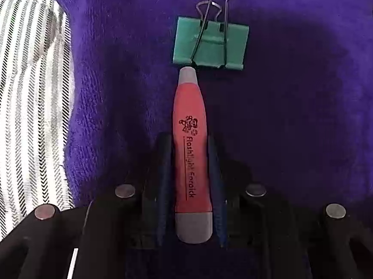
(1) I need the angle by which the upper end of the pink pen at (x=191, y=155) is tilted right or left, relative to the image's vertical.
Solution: Left by 4 degrees.
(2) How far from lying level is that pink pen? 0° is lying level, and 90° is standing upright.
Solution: 1 degree.
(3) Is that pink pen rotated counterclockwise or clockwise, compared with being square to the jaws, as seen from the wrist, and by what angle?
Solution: Counterclockwise by 4 degrees.
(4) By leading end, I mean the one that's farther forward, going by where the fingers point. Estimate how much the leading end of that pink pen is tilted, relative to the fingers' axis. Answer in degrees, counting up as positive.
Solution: 48
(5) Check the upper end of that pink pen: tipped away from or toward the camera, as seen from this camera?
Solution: Away.
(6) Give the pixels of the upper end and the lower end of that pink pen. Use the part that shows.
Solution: (x=185, y=67) and (x=196, y=243)
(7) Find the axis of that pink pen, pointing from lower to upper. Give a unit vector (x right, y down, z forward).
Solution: [-0.06, -0.98, 0.21]
